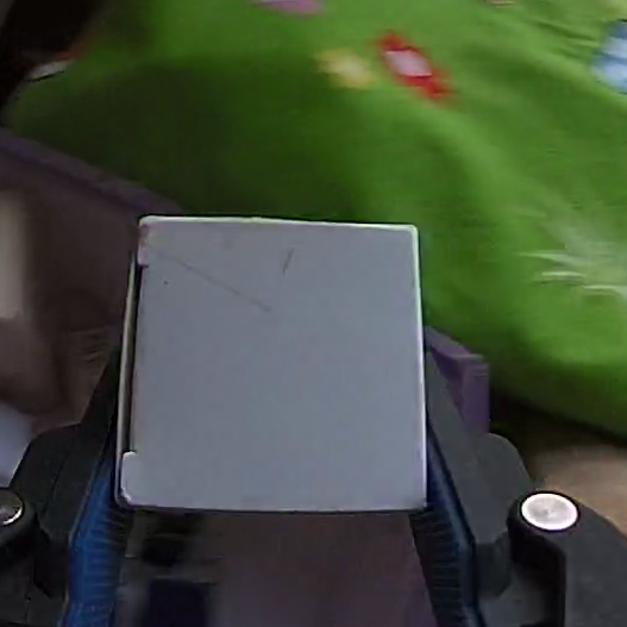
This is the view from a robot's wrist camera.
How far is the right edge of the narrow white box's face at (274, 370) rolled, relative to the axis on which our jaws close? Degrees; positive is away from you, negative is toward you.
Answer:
-3
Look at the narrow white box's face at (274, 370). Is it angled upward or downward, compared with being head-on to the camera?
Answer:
Up
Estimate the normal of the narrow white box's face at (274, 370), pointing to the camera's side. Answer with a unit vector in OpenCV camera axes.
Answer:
x=0.03, y=-0.30, z=-0.95
